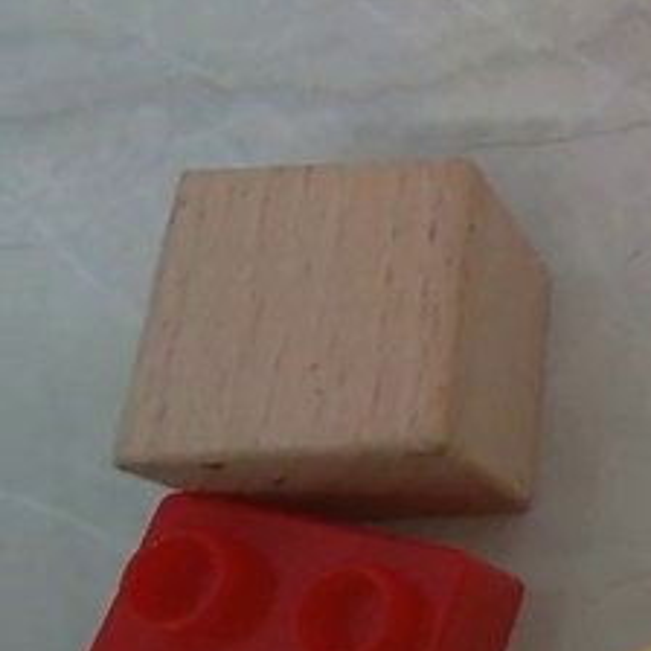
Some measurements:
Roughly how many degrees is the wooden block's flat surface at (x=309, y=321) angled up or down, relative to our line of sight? 22 degrees up
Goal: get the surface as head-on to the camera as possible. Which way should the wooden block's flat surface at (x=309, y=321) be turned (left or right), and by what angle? Turn it 25 degrees right
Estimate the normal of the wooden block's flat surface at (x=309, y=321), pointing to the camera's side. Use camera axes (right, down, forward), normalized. (-0.38, -0.34, -0.86)
